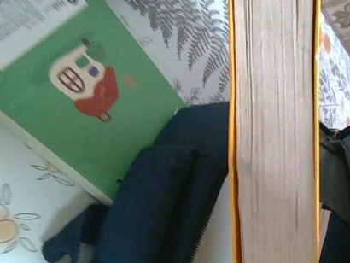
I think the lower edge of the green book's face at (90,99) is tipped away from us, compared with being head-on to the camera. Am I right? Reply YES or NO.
NO

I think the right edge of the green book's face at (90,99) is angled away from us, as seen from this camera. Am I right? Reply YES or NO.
YES

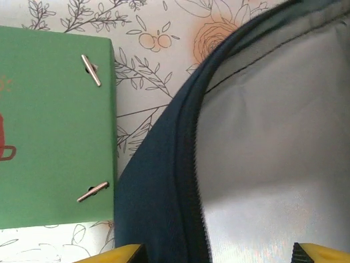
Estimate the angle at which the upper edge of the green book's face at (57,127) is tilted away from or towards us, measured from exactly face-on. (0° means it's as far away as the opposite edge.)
Away by 7 degrees.

